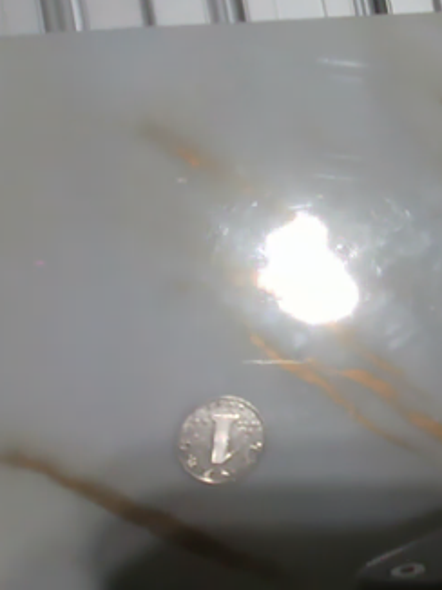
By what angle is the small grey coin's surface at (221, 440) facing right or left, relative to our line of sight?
left by 2 degrees
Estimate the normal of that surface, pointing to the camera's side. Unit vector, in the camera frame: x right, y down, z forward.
(-0.05, -0.09, -0.99)
